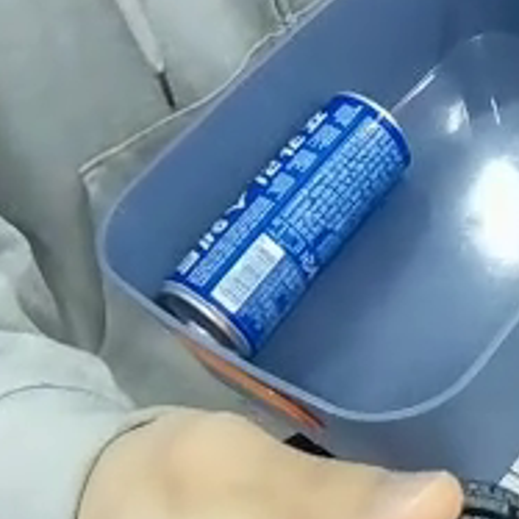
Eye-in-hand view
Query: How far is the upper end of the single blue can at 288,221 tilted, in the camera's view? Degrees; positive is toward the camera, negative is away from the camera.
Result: -20
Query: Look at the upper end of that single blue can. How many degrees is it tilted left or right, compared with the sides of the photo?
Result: 40° right
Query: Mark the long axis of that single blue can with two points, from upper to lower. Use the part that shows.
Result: 383,110 and 195,335
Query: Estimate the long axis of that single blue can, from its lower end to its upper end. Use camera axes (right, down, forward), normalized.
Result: x=0.61, y=-0.74, z=0.29
